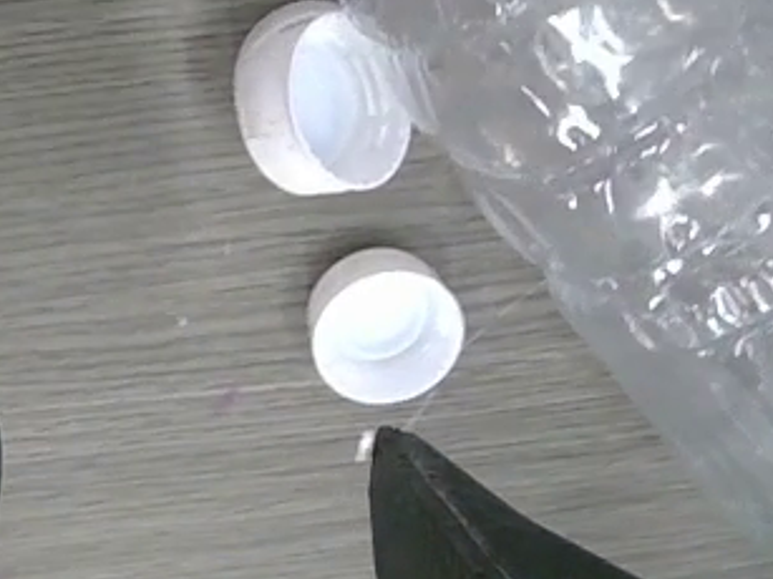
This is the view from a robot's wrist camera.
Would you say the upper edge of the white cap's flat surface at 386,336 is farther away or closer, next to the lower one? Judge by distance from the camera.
closer
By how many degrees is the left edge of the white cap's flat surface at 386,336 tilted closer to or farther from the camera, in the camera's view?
closer by 11°
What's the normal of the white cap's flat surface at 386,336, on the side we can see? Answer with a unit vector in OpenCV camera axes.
[0.18, 0.41, -0.90]
